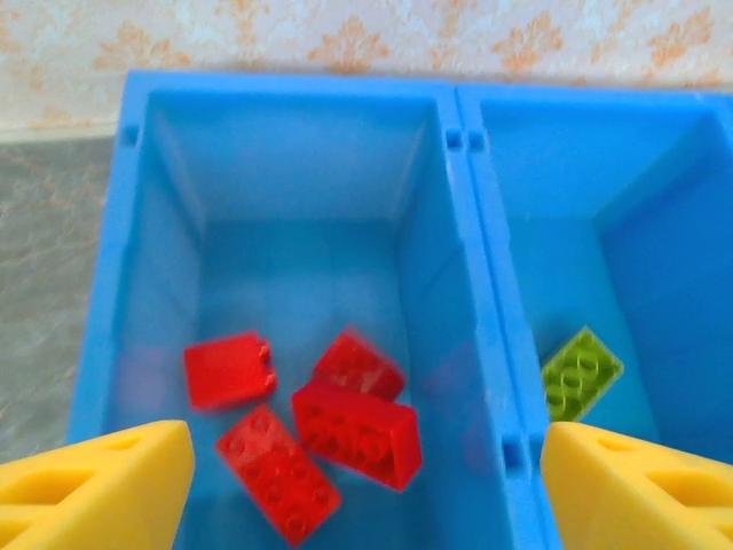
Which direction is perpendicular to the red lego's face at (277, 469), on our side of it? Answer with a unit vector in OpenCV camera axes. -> [0.03, -0.46, -0.89]
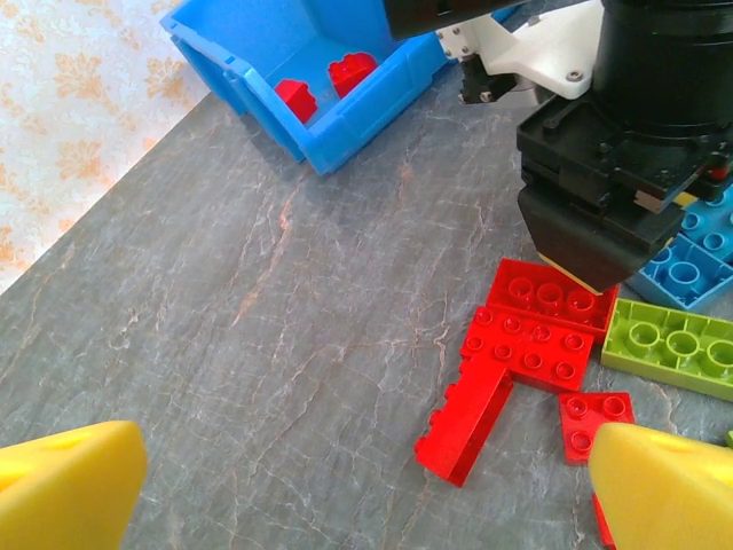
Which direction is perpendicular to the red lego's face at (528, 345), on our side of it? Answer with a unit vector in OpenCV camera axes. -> [-0.35, -0.48, -0.80]
